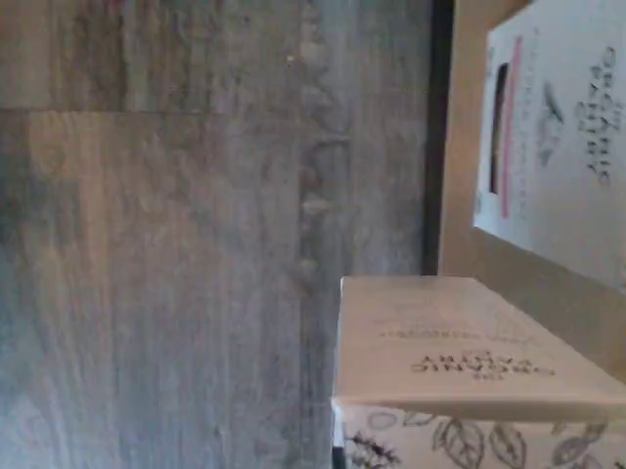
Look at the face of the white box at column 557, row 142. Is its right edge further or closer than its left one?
Closer
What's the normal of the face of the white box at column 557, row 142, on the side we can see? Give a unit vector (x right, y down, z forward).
(-1.00, 0.01, -0.01)
